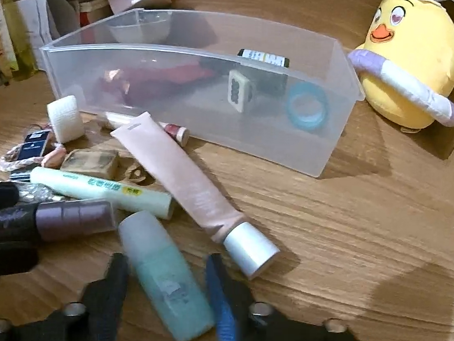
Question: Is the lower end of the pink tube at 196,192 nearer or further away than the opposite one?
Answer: Nearer.

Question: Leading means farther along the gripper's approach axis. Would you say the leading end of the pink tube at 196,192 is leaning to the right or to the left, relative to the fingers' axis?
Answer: Left.

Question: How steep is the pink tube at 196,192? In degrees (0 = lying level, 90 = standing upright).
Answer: 0 deg.

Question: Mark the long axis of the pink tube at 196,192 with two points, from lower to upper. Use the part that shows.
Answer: 264,268 and 125,118

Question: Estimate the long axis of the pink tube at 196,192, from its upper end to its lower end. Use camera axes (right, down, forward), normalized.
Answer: (0.65, 0.58, -0.50)

